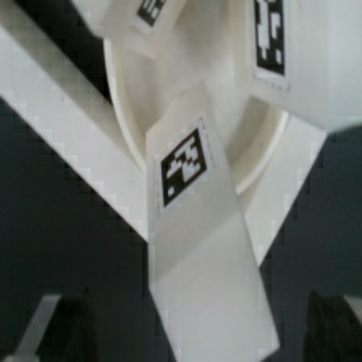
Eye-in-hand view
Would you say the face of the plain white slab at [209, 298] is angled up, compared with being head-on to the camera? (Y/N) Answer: N
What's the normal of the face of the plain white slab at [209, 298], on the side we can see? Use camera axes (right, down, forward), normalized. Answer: [0.01, 0.36, -0.93]
